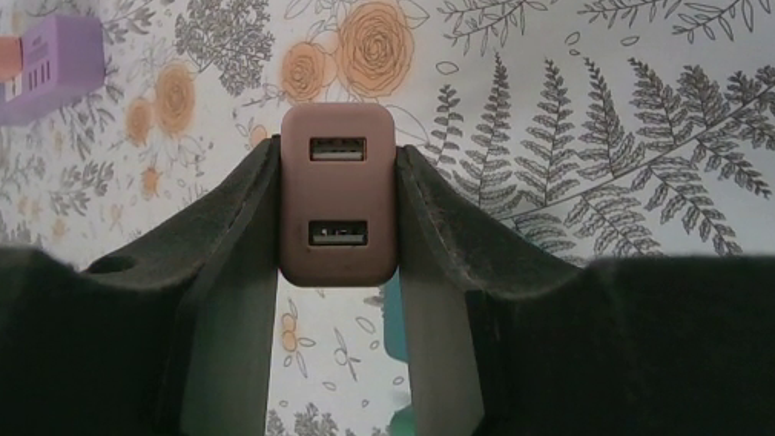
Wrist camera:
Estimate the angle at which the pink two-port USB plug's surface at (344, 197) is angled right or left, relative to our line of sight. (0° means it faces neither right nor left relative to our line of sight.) 2 deg right
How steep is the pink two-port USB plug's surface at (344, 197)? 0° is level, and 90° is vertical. 45 deg
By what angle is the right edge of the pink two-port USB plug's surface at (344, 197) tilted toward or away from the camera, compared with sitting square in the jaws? 3 deg away
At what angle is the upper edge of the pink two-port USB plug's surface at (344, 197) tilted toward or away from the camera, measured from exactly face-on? 8 deg toward
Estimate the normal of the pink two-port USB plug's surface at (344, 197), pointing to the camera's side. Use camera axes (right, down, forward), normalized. x=0.11, y=0.17, z=-0.98
